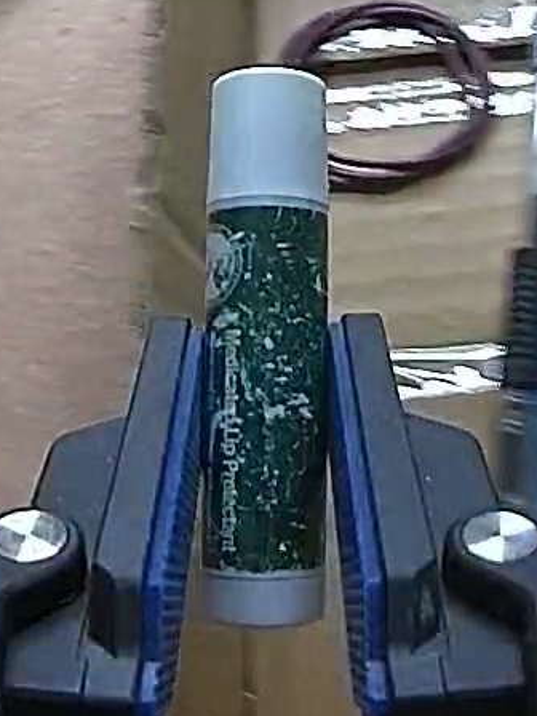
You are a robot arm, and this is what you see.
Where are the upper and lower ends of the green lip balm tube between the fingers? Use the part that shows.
(270, 67) and (263, 627)
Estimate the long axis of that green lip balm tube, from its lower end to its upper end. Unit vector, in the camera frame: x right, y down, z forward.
x=0.01, y=-0.99, z=0.12
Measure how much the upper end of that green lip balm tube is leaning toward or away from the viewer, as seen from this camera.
8° away
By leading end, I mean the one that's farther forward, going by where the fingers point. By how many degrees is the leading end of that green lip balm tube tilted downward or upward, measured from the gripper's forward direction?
53° up
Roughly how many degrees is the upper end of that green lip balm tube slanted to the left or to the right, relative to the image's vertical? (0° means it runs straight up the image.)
1° right
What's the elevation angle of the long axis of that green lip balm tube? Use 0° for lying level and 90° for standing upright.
9°
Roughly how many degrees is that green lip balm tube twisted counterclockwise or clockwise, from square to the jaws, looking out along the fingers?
1° CW
